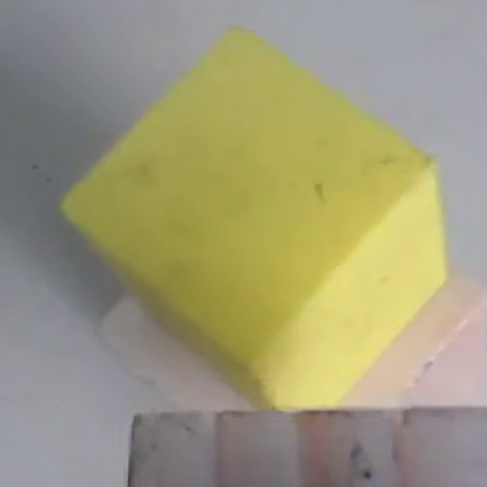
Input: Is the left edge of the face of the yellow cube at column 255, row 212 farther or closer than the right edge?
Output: farther
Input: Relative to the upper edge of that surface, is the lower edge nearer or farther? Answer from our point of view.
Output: nearer
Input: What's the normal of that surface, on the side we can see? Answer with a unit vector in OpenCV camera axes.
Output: x=-0.23, y=-0.42, z=-0.88
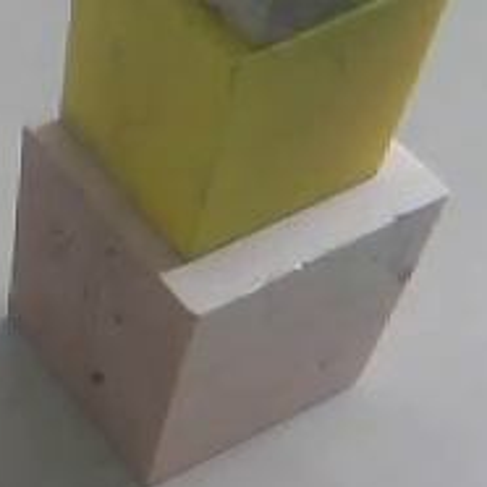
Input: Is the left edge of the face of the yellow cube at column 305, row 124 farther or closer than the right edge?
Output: closer
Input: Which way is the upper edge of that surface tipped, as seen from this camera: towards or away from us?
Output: towards
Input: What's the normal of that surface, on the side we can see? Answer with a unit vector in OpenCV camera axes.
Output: x=0.58, y=0.65, z=-0.49
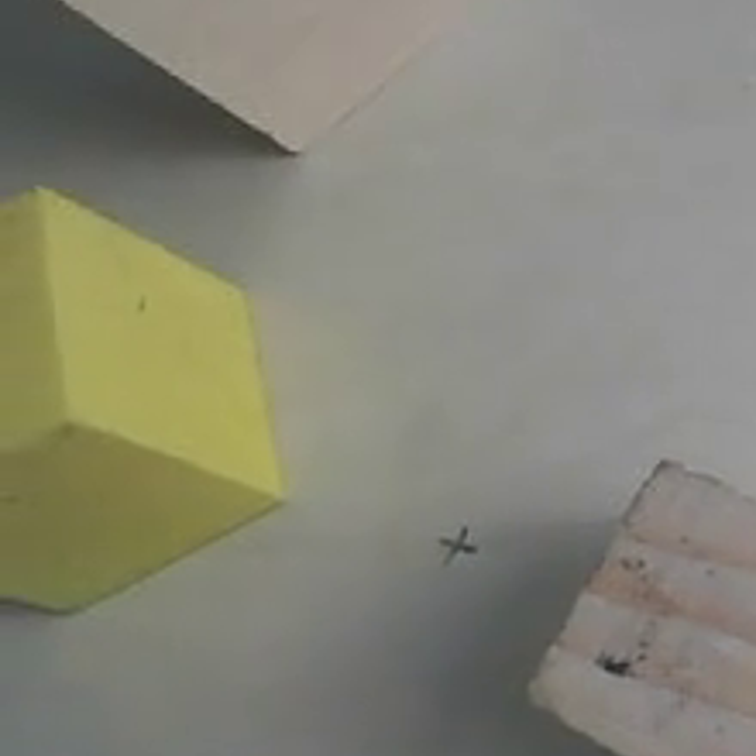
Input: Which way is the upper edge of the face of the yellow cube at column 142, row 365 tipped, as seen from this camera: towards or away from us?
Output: away
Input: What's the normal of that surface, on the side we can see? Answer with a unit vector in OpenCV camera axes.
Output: x=0.79, y=-0.44, z=-0.44
